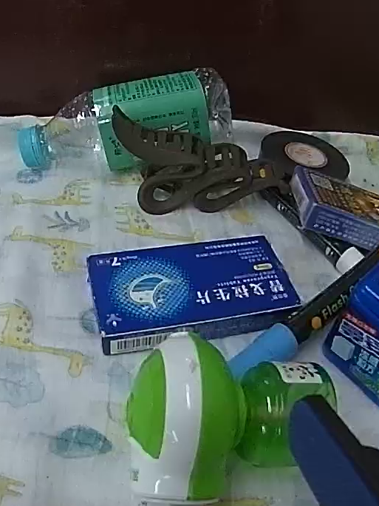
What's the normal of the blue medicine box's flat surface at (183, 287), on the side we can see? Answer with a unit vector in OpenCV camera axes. (0.12, -0.71, -0.70)
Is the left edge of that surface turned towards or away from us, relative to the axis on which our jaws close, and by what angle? away by 1 degree
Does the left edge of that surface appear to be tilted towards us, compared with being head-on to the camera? yes
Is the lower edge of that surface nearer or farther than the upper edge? nearer
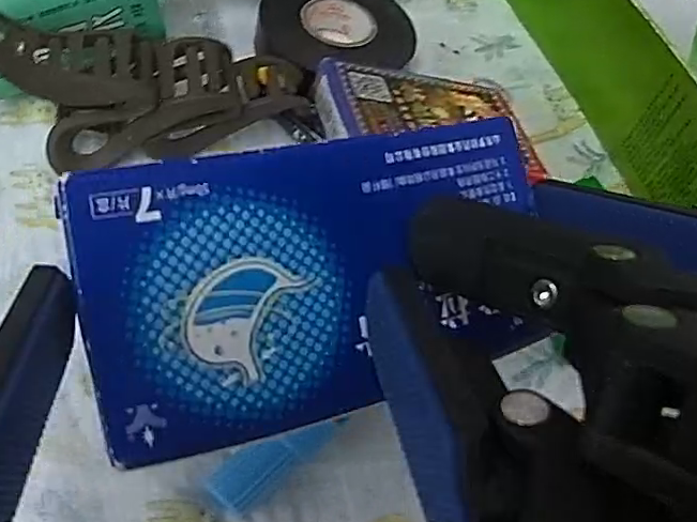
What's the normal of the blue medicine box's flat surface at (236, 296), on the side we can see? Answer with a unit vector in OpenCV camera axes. (0.41, -0.07, -0.91)
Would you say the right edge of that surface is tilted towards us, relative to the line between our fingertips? no
